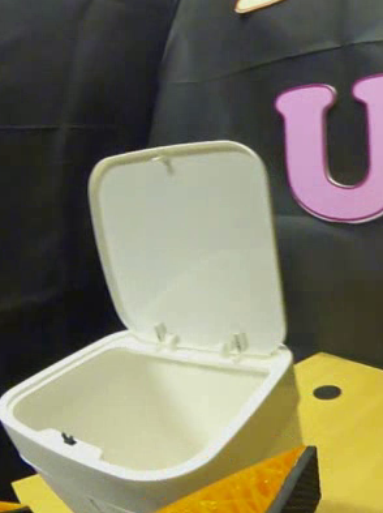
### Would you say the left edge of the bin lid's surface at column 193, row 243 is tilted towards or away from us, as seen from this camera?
Away.

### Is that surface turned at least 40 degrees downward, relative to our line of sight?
No.

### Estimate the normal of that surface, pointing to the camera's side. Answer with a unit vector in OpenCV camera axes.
[-0.57, 0.33, -0.75]

